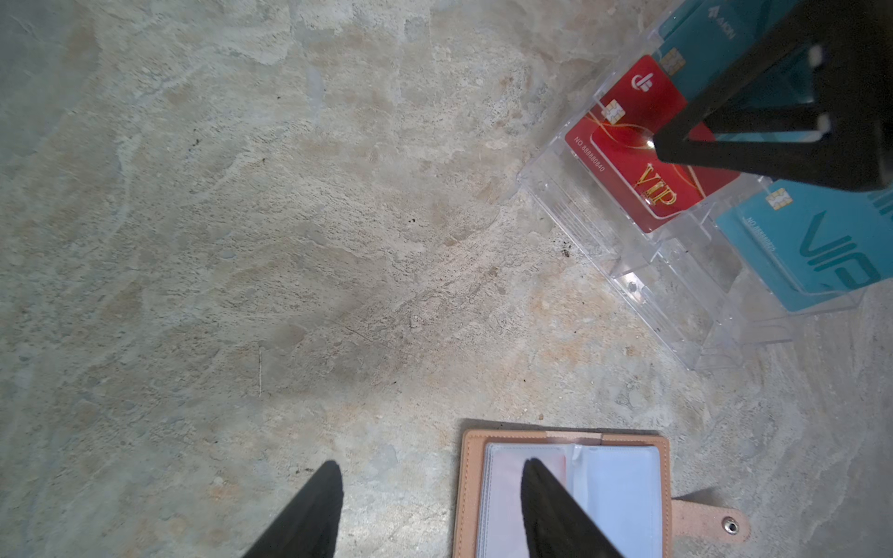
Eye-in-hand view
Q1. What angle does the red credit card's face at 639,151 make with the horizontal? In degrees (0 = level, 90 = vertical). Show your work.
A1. Normal (right, down, forward): x=-0.42, y=0.50, z=-0.76
Up: x=0.31, y=-0.18, z=-0.93
Result: 61 degrees

